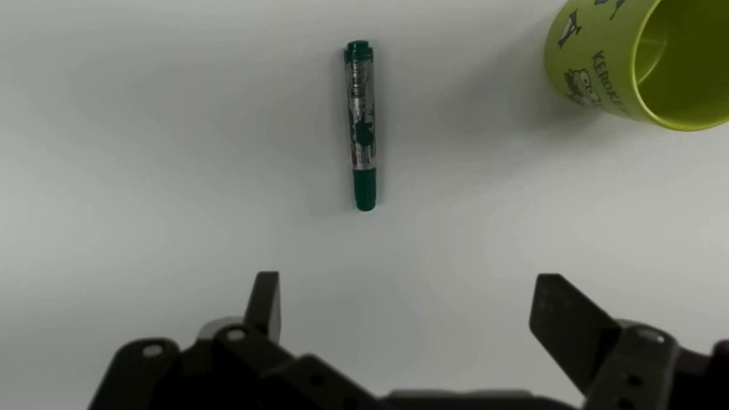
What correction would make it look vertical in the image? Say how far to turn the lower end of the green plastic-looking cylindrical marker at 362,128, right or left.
Turn it left by 3 degrees
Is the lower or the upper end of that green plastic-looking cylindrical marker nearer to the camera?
The upper end
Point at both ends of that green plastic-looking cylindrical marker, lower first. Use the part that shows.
366,210 and 358,40
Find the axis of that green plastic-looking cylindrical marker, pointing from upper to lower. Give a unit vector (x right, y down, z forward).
x=0.05, y=0.93, z=0.38
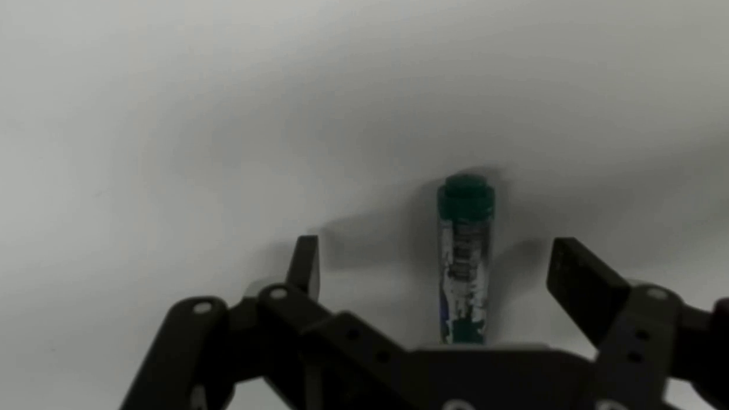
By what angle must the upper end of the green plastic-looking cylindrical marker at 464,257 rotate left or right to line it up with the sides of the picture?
Turn it left by 1 degree
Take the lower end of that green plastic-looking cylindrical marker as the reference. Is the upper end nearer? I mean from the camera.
Yes
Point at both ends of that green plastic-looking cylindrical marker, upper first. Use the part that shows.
466,174 and 462,345
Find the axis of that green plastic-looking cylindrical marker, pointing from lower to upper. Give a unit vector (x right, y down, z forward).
x=-0.06, y=-0.94, z=-0.34
